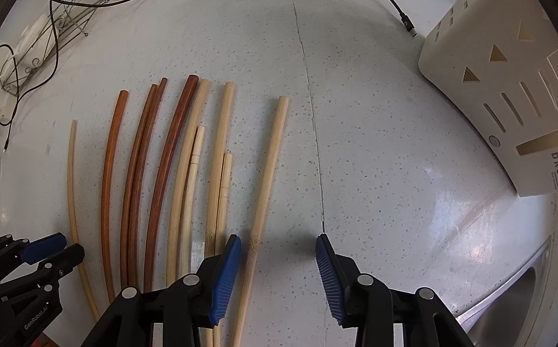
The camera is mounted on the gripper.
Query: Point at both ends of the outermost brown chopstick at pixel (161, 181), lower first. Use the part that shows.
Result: (148, 292) and (194, 75)
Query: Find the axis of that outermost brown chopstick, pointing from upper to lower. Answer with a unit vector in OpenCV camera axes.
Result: x=-0.21, y=0.97, z=-0.14
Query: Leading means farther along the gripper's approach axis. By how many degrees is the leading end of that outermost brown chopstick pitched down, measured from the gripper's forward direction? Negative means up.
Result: -71
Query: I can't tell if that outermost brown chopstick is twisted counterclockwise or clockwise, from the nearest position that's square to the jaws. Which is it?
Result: Clockwise
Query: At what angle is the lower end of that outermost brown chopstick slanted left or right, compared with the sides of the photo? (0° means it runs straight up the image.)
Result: 12 deg left
